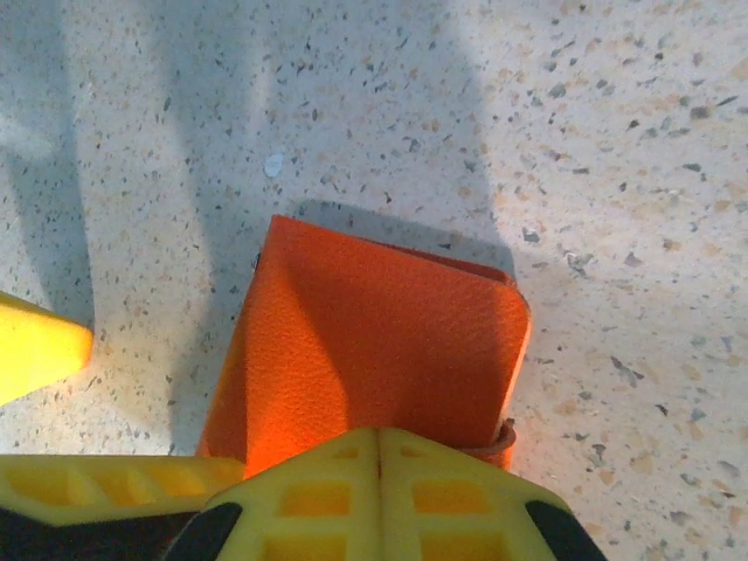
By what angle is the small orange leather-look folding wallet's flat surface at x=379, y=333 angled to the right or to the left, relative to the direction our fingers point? 29 deg left
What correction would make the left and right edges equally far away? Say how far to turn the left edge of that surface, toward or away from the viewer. turn it 26 deg toward the viewer
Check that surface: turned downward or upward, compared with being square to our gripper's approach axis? up
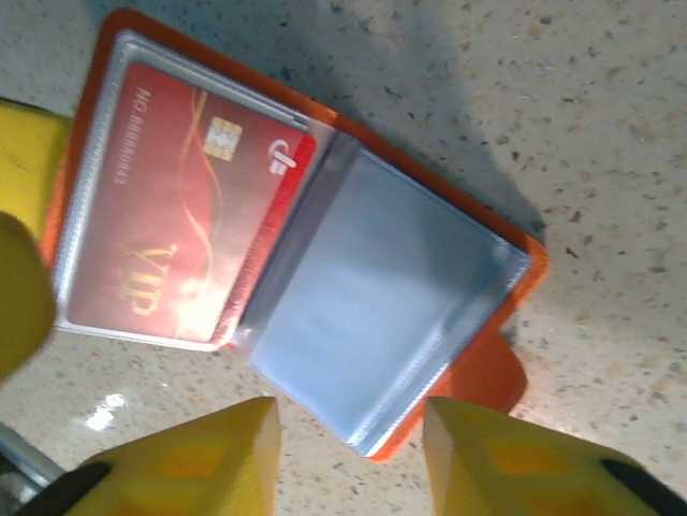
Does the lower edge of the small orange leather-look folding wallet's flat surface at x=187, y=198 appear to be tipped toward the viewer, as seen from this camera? no
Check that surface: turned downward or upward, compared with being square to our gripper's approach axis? down
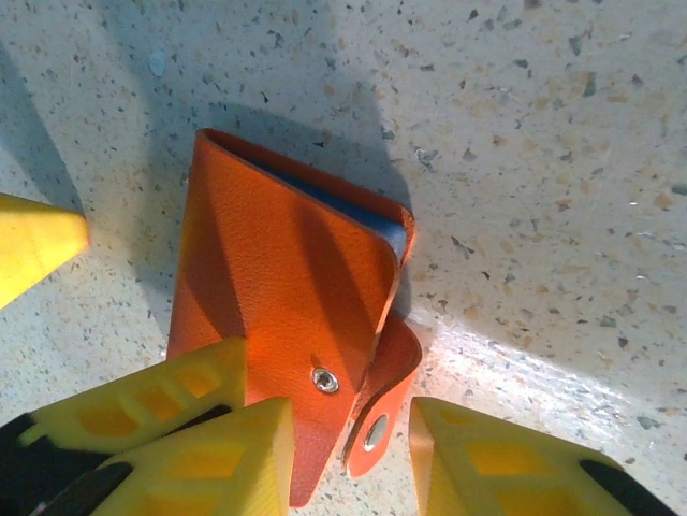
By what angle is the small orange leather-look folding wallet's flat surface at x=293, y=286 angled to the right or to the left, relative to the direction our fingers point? 28 deg left
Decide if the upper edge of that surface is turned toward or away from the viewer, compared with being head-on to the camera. toward
